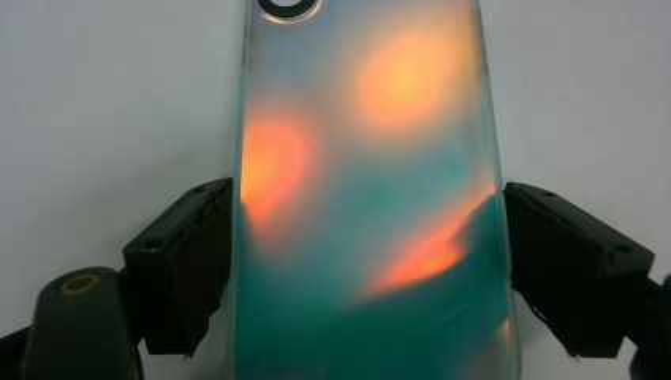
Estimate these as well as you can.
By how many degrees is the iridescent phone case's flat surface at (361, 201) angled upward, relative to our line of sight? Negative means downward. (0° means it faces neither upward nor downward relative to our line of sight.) 11
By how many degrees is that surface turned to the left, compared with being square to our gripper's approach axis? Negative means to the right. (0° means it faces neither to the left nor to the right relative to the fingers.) 1
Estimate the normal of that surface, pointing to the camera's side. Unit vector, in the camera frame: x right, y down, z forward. (-0.02, -0.22, -0.98)
